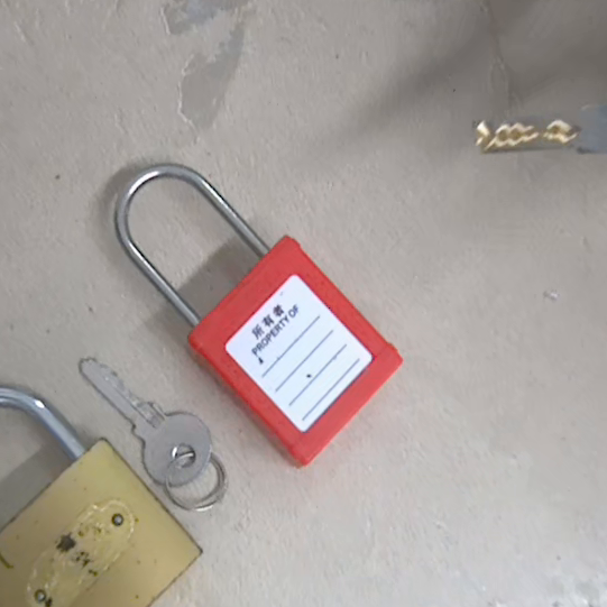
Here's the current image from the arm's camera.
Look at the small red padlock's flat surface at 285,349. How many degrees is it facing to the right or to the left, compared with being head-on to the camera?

6° to the right

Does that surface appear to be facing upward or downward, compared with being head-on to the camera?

Upward

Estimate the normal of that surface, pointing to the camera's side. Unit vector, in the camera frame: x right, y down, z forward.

(0.13, -0.25, -0.96)

